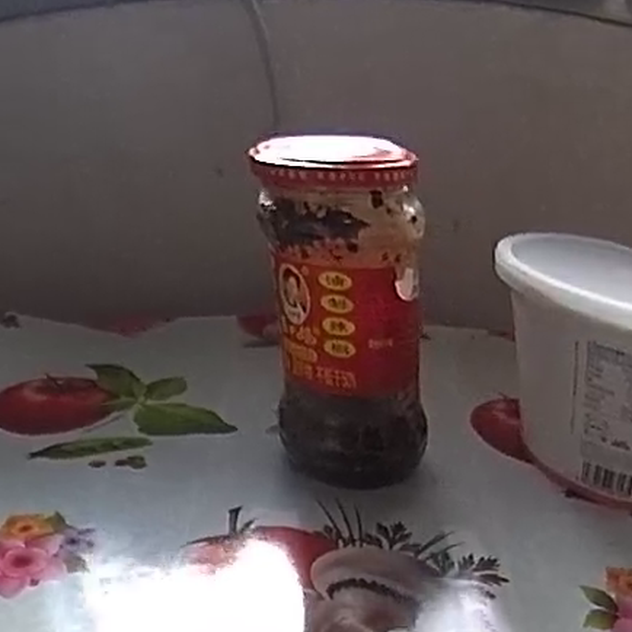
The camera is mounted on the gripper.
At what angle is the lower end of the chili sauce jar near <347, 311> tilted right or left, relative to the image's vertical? 5 deg right
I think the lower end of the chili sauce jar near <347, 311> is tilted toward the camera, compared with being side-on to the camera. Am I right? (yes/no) no
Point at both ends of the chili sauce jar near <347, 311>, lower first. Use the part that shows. <356, 488> and <323, 135>
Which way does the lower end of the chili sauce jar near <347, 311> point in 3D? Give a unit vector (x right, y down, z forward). [0.05, 0.94, 0.34]
